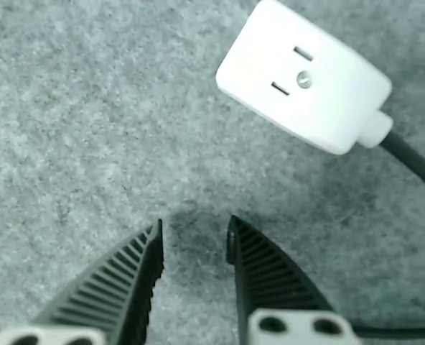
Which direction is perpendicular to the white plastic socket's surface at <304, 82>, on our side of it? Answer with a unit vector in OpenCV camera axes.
(0.01, 0.15, -0.99)
